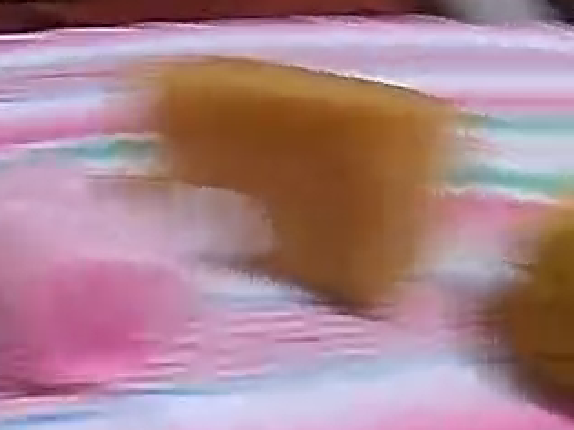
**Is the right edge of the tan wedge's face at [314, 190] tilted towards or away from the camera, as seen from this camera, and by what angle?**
15 degrees towards

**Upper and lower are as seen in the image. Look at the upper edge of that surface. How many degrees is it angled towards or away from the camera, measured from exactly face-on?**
16 degrees towards

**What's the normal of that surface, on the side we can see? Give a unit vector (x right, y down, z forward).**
(-0.27, 0.28, -0.92)

